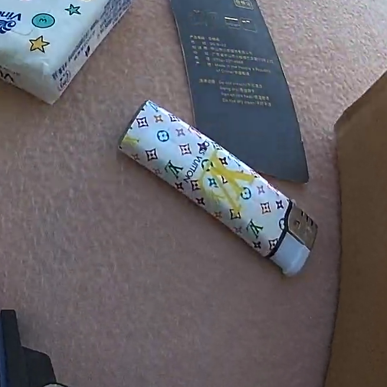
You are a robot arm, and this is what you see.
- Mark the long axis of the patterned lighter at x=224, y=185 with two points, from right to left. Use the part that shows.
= x=308, y=257 and x=131, y=121
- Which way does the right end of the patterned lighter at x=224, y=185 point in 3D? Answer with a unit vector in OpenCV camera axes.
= x=0.82, y=0.56, z=0.07
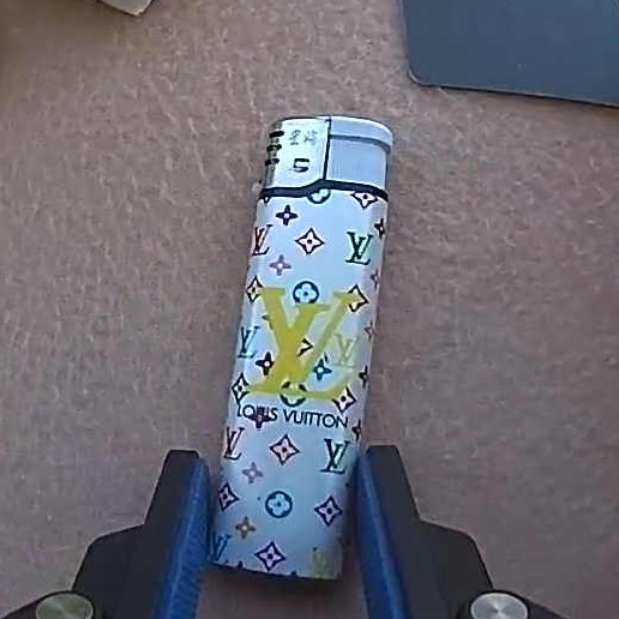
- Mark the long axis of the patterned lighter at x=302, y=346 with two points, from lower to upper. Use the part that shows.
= x=276, y=578 and x=327, y=113
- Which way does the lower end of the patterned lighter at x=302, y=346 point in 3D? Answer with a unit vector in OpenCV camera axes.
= x=-0.10, y=0.97, z=-0.22
